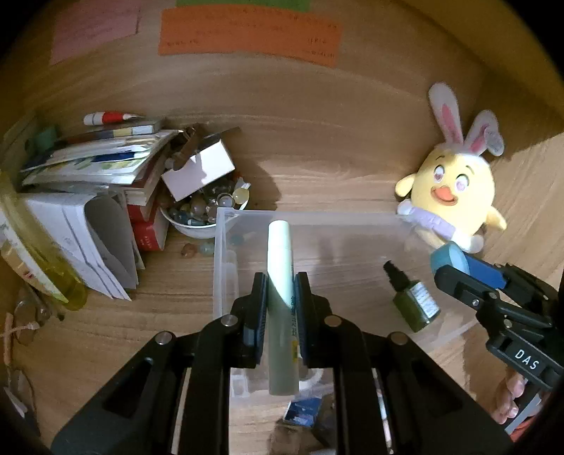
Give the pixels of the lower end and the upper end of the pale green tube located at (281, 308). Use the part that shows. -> (284, 395) and (279, 220)
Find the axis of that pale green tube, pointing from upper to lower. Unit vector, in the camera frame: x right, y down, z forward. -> x=0.03, y=0.81, z=-0.59
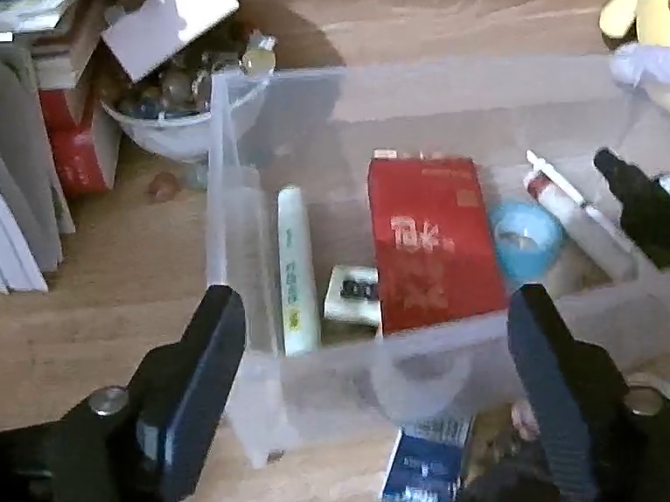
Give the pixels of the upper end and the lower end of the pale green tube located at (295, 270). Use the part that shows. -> (290, 185) and (303, 355)
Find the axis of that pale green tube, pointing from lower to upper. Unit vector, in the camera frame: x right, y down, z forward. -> x=-0.11, y=-0.70, z=0.70
